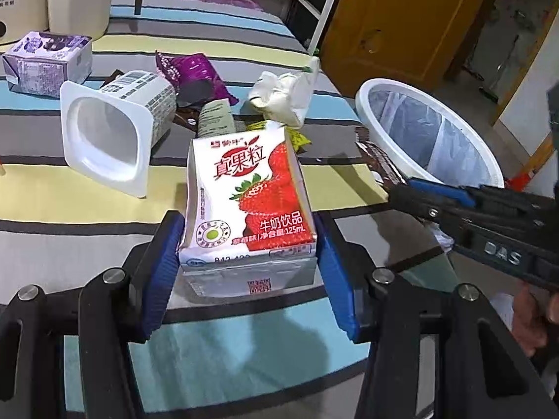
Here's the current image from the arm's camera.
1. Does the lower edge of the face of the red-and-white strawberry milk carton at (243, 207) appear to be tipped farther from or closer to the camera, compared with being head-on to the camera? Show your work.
Normal (right, down, forward): x=-0.07, y=-0.54, z=-0.84
Result: Closer
